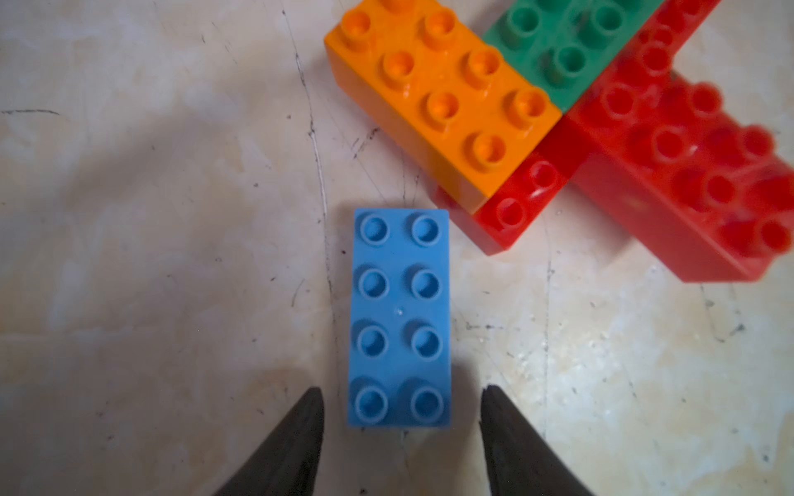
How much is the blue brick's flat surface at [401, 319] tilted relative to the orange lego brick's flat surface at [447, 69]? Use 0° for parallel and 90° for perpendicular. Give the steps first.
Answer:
Normal (right, down, forward): [-0.05, -0.16, -0.99]
Other normal: [-0.05, -0.09, -0.99]
Result: 4 degrees
